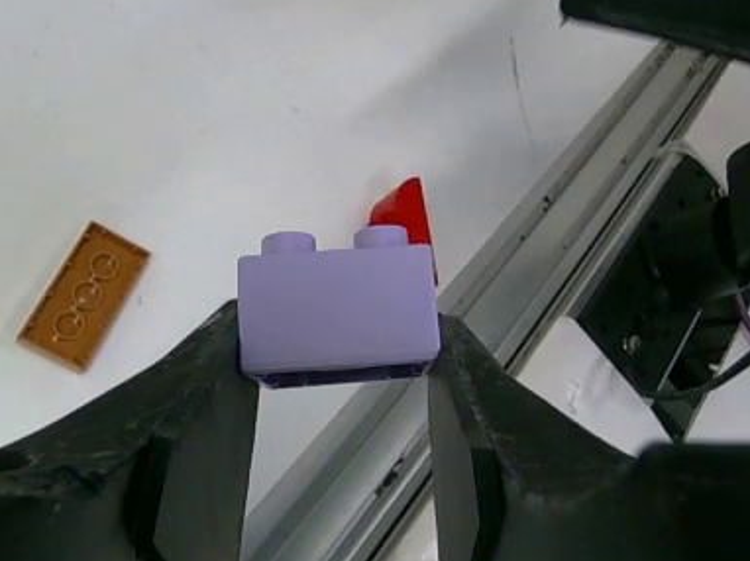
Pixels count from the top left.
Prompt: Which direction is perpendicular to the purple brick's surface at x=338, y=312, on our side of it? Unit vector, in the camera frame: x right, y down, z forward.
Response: x=-0.01, y=-0.25, z=-0.97

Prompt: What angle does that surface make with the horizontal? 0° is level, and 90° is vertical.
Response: 29 degrees

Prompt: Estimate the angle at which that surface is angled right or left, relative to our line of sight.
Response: left by 3 degrees

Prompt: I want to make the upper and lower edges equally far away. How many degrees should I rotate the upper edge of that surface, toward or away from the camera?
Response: turn it toward the camera by 12 degrees

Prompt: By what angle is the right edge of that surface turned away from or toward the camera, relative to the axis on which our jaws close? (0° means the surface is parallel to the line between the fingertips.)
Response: 0 degrees

